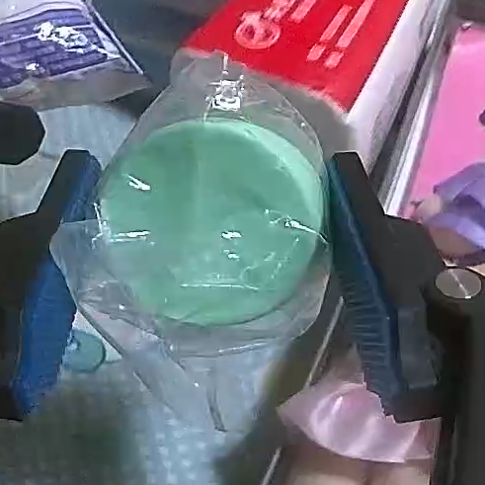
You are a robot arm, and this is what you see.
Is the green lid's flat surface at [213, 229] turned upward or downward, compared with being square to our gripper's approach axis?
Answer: upward
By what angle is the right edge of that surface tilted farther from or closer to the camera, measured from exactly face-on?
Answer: farther from the camera by 1°
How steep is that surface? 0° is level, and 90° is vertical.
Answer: 23°
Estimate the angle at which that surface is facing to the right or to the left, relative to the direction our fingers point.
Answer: to the right by 2°
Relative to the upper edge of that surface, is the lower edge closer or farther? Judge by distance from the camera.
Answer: closer
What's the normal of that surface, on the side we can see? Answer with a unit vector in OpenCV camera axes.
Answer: [0.07, -0.13, -0.99]
